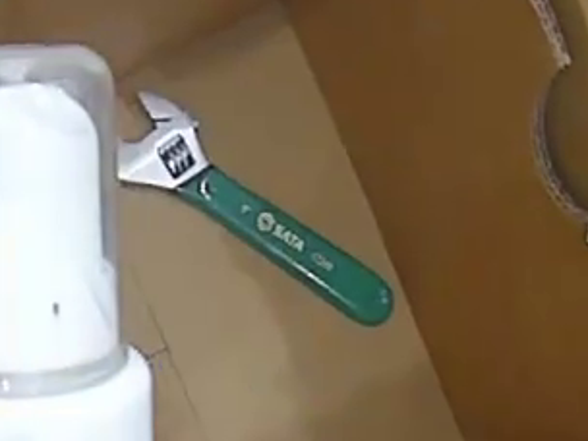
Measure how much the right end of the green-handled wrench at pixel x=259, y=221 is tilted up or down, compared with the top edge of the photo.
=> Down by 36°
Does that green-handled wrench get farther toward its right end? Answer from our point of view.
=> Yep
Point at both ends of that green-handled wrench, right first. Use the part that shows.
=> x=390, y=318 and x=124, y=124
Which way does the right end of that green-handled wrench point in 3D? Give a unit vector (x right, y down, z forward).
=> [0.79, 0.58, 0.19]
